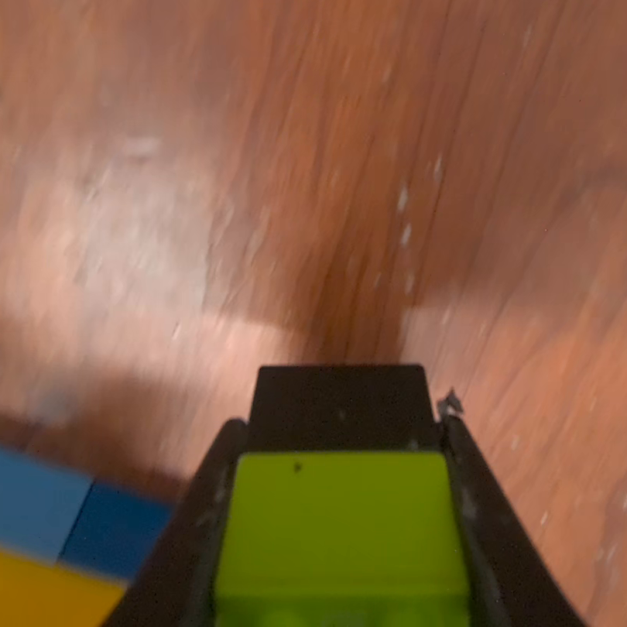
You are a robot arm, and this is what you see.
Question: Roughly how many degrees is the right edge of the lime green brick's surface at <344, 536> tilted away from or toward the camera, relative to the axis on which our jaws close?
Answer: Away by 1 degree

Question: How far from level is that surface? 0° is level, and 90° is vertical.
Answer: 82 degrees

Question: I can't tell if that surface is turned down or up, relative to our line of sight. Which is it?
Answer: Up

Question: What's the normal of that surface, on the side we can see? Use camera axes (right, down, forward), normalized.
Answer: x=-0.02, y=-0.74, z=-0.67

